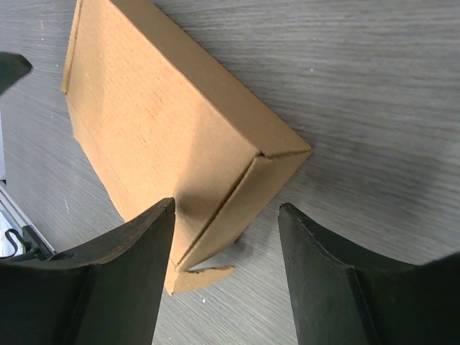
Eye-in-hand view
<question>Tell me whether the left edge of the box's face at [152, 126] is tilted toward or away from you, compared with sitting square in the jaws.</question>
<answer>away</answer>
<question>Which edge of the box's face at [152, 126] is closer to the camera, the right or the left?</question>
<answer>right</answer>
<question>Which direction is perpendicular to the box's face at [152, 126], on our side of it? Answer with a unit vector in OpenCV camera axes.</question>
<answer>[-0.64, 0.14, -0.75]</answer>
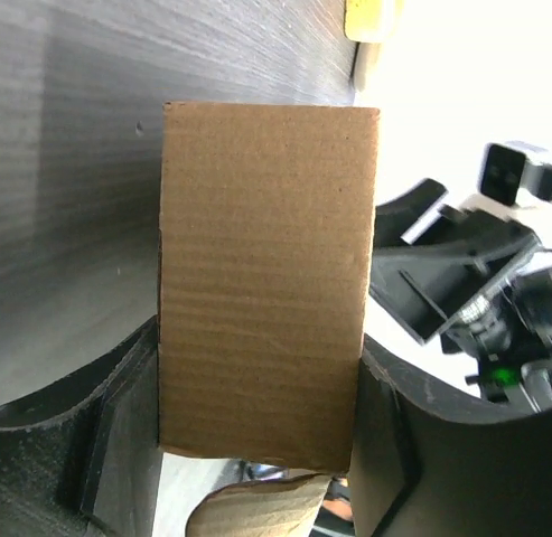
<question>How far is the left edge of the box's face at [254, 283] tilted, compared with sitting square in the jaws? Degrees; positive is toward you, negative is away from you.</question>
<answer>-5</answer>
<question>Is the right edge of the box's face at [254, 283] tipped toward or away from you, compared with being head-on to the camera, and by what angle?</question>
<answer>toward by 5°</answer>
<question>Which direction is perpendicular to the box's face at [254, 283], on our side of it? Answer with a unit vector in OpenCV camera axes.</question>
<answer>[-0.04, 0.12, -0.99]</answer>
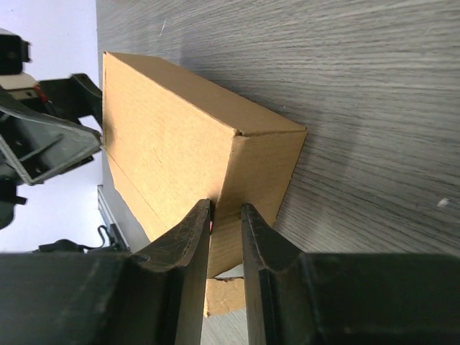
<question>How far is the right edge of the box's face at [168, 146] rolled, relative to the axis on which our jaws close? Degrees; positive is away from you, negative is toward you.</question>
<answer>-51</answer>
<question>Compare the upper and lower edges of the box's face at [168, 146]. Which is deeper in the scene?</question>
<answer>lower</answer>
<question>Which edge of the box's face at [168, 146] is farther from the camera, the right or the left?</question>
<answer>left</answer>
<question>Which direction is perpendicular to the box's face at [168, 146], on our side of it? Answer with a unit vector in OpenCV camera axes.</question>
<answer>[-0.78, 0.18, -0.60]</answer>
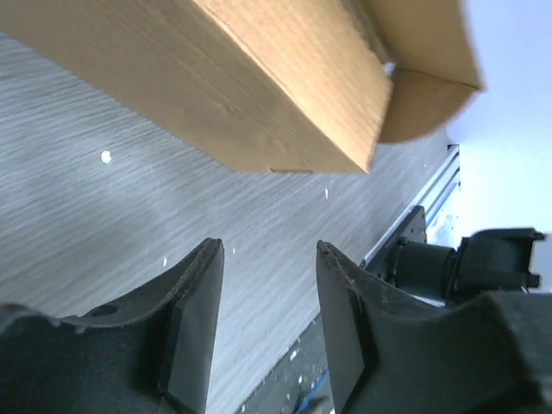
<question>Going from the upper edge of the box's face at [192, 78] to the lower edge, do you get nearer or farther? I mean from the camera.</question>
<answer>farther</answer>
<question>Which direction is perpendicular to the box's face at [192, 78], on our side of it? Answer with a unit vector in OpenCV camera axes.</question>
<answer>[-0.28, 0.93, -0.24]</answer>
